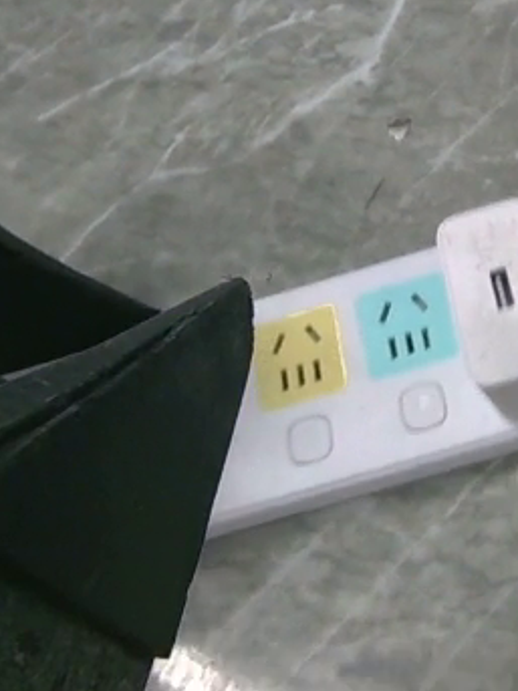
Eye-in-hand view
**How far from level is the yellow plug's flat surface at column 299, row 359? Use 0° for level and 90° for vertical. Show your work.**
Normal (right, down, forward): [-0.42, -0.27, -0.87]
Up: [-0.42, -0.29, -0.86]
Result: 1°

